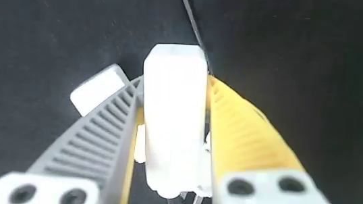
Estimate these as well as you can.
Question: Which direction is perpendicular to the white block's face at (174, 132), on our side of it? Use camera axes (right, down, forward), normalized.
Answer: (-0.02, 0.47, -0.88)

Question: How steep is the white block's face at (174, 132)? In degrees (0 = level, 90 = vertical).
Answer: 8°.

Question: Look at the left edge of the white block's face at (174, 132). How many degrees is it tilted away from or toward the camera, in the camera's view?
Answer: Away by 3°.

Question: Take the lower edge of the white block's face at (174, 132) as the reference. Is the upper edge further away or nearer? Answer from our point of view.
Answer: Nearer.

